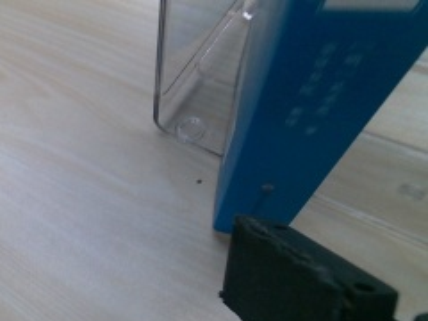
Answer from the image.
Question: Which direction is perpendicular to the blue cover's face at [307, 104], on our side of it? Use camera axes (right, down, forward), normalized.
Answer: [-0.15, 0.82, -0.55]

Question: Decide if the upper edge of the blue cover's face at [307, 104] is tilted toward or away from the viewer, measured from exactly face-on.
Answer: Toward the viewer.

